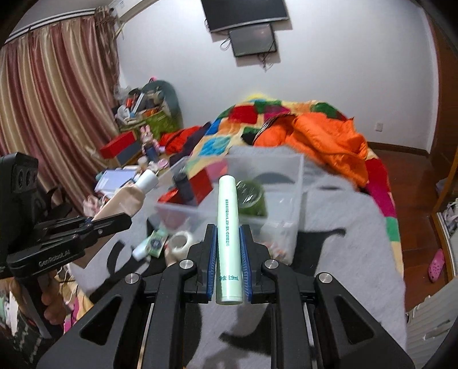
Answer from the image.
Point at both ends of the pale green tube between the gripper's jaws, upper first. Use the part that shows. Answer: (227, 175) and (229, 304)
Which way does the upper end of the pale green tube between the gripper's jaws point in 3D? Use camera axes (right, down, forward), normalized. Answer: (-0.02, -0.66, 0.75)
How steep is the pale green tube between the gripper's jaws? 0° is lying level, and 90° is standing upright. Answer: 6°
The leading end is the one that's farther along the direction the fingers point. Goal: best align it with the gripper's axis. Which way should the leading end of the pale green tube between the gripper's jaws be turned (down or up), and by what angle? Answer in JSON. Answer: {"turn": "down", "degrees": 28}
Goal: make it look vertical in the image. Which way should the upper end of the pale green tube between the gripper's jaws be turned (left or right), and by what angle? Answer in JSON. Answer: {"turn": "right", "degrees": 1}
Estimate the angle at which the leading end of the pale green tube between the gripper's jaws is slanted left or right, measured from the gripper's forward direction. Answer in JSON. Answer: {"direction": "none", "degrees": 0}
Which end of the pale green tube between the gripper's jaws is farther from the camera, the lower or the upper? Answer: upper
